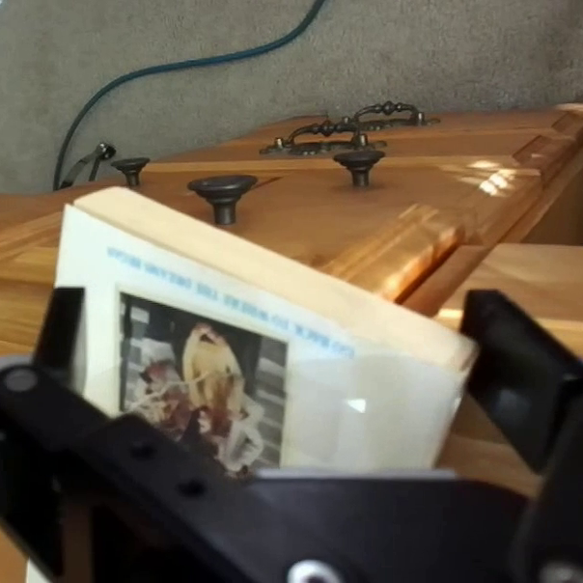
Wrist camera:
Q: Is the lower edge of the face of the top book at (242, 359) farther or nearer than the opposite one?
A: Farther.
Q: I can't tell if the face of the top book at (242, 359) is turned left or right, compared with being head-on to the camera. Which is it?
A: Left.
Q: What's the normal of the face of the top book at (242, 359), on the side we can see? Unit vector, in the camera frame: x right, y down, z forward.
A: (-0.38, 0.28, -0.88)
